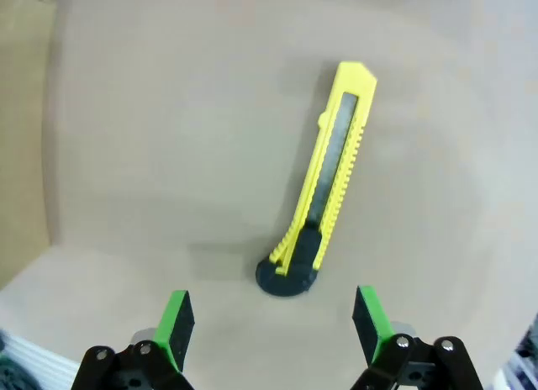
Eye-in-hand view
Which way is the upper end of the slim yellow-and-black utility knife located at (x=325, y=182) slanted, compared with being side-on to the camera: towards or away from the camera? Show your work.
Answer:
Ends: upper (x=361, y=63); lower (x=284, y=298)
Axis, lower to upper (right, down, forward): (0.27, -0.93, -0.23)
Result: towards
